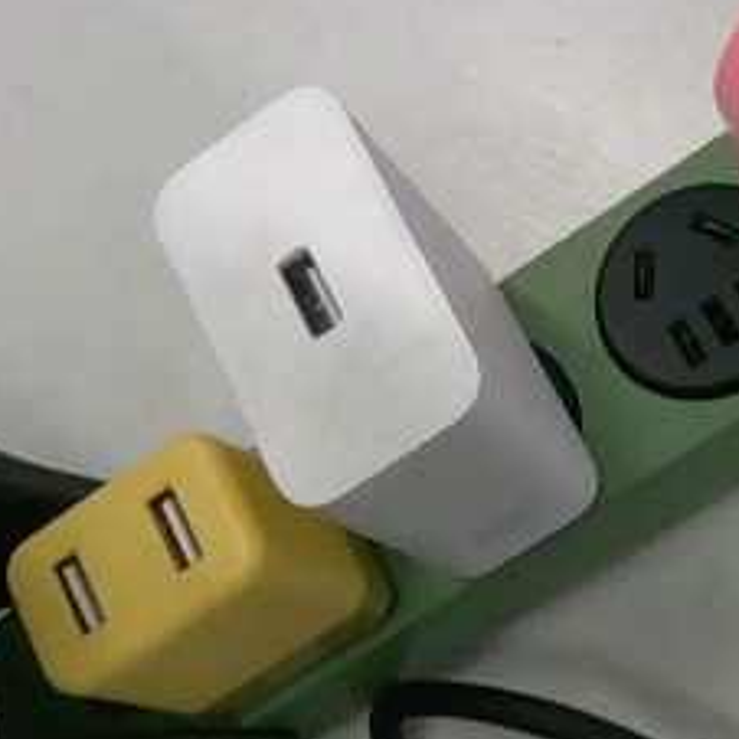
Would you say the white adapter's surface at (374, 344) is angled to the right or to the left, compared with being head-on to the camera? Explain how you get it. Normal (right, down, forward): (-0.45, -0.25, -0.86)
Result: left
